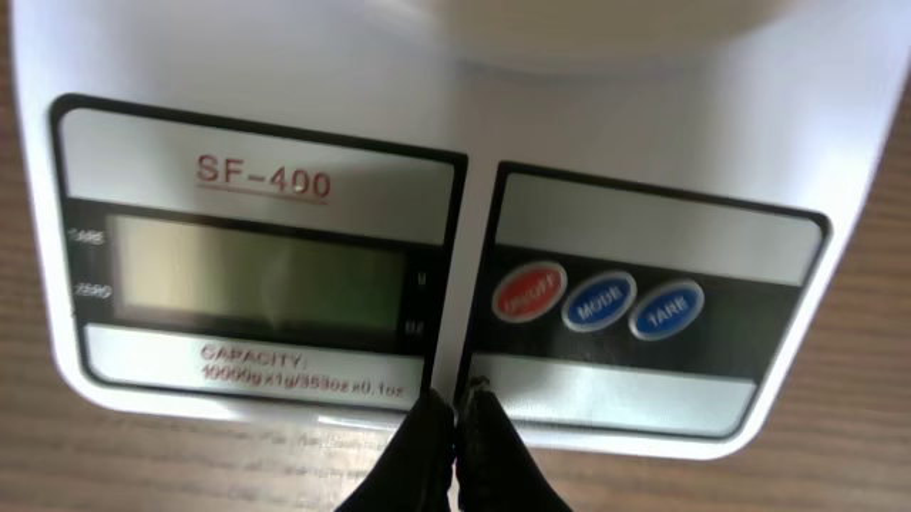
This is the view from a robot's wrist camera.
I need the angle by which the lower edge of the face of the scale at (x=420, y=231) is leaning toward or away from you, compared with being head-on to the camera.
away by 17 deg
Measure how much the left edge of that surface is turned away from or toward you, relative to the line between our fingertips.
toward by 4 deg
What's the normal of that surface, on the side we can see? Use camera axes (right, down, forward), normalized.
(0.06, 0.34, -0.94)
